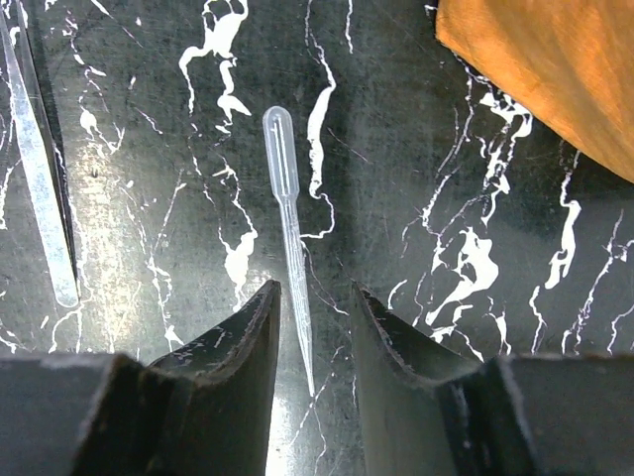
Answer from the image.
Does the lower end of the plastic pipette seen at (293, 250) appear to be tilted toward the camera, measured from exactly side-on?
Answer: No
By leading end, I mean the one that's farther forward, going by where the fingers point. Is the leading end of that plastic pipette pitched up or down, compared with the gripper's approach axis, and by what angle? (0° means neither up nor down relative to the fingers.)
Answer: 64 degrees up
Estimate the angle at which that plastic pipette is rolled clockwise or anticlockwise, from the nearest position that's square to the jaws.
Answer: 5 degrees anticlockwise
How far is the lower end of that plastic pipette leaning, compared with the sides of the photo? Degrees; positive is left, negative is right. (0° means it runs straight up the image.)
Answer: -8
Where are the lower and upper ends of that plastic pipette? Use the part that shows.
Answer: (313, 396) and (274, 106)
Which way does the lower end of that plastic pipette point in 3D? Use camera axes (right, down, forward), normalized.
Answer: [0.10, 0.92, 0.39]
